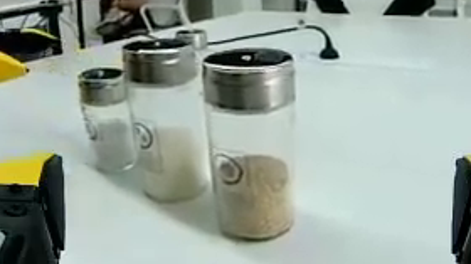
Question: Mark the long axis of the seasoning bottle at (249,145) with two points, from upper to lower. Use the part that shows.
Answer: (245,50) and (255,240)

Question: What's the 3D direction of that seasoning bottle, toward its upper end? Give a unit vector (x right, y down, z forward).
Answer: [-0.05, -0.89, -0.46]

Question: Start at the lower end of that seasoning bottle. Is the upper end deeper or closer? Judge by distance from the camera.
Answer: Closer.

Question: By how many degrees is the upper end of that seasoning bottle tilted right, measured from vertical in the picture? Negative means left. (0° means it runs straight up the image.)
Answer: -3

